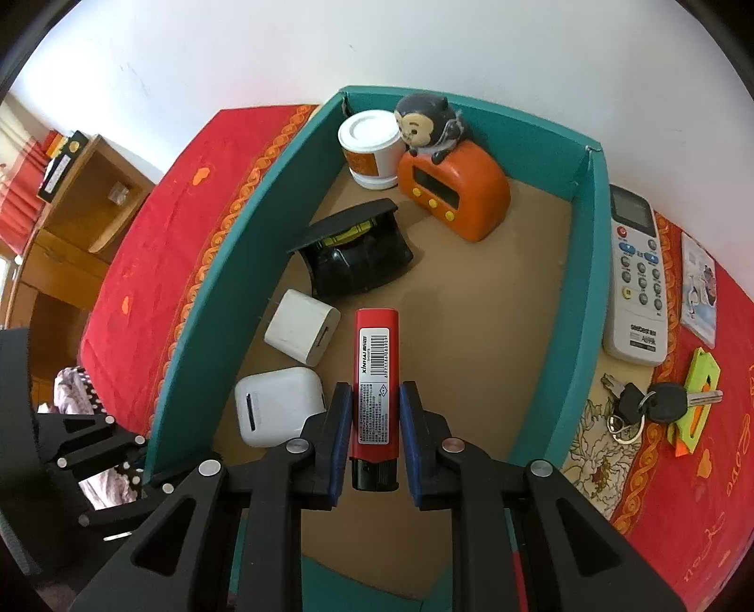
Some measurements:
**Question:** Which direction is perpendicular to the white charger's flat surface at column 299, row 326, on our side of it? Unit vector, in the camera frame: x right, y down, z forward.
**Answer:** x=-0.18, y=-0.29, z=-0.94

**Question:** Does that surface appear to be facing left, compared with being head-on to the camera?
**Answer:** Yes

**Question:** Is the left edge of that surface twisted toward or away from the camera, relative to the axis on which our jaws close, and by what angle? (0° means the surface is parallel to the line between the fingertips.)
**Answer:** Away from the camera by 11°

